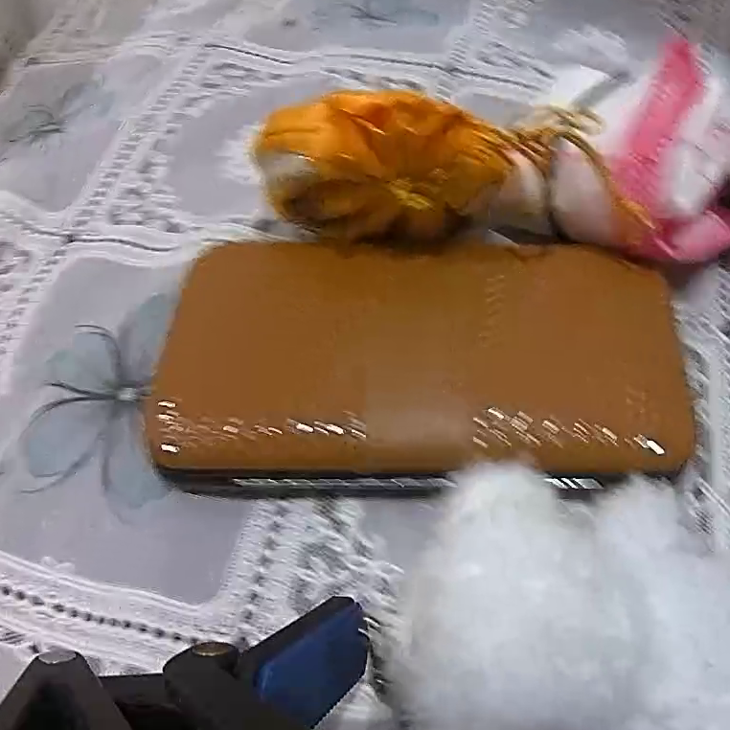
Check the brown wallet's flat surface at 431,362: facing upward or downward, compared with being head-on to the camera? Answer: upward
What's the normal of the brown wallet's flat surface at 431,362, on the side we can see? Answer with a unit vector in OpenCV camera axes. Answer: (-0.09, -0.55, -0.83)
